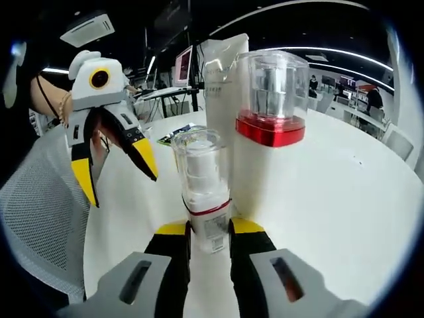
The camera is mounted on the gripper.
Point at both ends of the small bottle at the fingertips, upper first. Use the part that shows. (x=198, y=130) and (x=213, y=252)
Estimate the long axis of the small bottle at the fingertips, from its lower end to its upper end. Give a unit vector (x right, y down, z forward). [-0.07, -0.90, -0.43]
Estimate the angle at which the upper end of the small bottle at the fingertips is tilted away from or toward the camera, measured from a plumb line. 5° away from the camera
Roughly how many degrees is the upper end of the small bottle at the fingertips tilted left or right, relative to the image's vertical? 7° left
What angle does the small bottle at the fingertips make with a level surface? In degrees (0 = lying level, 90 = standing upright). 85°
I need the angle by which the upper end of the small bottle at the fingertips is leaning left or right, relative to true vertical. 0°
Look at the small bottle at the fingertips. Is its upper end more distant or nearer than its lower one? Nearer
